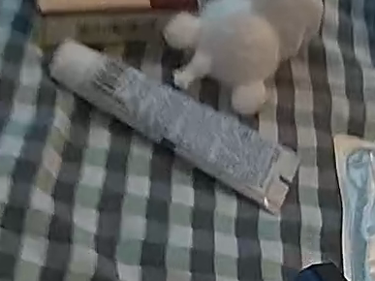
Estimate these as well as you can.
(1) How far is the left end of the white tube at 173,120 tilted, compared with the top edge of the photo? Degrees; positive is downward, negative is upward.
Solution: -30
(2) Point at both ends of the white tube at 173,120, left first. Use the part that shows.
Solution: 53,51 and 292,190
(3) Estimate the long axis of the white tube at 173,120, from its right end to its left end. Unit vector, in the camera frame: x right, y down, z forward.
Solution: (-0.86, -0.50, -0.02)
